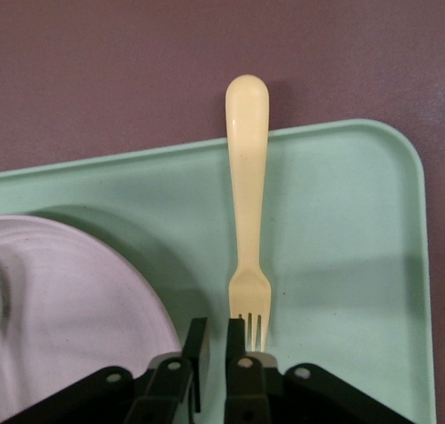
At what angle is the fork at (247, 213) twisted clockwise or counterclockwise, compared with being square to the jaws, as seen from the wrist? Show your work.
Ends: lower (249, 351); upper (246, 75)
Axis, upper to lower (right, down, forward): (0.03, 0.95, 0.30)
Fingers: (0.04, -0.11, 0.99)
Result: 0 deg
